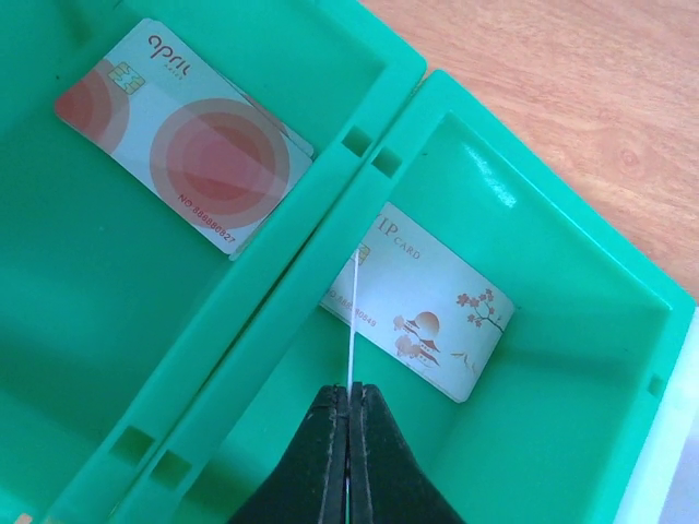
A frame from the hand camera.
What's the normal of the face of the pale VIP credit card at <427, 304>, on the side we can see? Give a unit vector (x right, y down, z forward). (0.28, -0.11, -0.95)
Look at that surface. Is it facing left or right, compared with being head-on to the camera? Right.
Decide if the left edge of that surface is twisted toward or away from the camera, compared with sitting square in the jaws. Toward.
